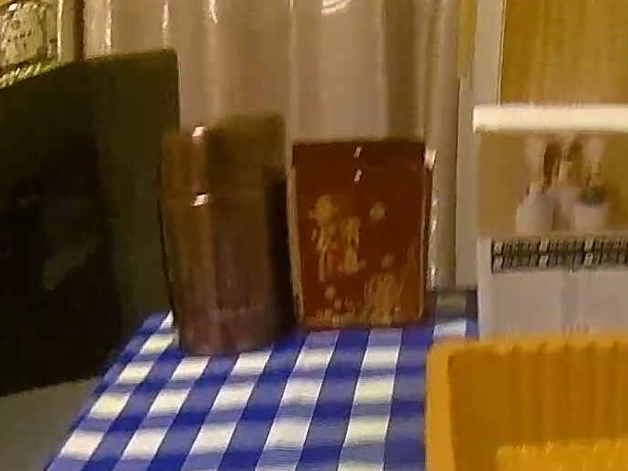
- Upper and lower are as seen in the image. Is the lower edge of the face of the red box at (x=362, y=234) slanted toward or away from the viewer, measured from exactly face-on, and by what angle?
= 16° away.
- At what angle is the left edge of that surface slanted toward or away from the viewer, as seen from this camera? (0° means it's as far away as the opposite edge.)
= 6° away.
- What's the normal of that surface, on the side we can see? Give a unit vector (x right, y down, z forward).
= x=-0.17, y=0.27, z=-0.95
